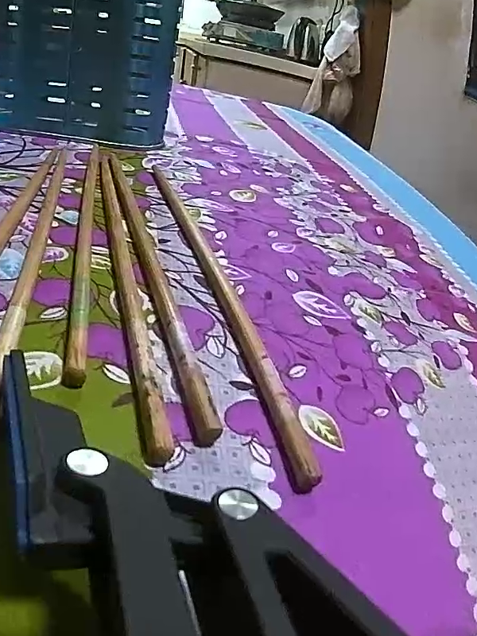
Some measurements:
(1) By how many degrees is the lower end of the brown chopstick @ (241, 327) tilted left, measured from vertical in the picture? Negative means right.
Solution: -26
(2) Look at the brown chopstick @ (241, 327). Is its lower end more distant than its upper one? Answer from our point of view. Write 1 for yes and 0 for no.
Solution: 0
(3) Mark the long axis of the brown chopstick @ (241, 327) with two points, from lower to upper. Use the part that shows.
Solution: (312, 490) and (152, 170)
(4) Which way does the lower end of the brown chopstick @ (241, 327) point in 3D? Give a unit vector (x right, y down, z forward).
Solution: [0.32, 0.58, -0.75]
